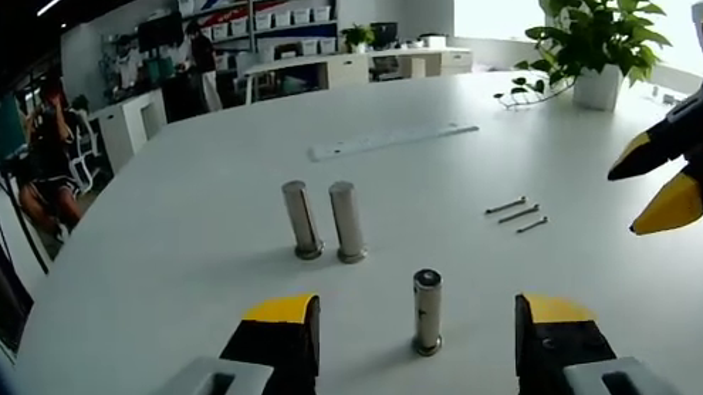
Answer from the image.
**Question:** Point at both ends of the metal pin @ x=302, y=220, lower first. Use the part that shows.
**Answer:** x=313, y=258 and x=291, y=181

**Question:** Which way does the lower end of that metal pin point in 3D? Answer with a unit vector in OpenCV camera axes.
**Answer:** [0.15, 0.87, 0.47]

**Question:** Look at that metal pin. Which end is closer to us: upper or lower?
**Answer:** Upper.

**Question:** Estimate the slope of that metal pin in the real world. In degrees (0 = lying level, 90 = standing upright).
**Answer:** 87 deg.

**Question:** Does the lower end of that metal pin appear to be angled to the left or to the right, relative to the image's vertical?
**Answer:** Right.

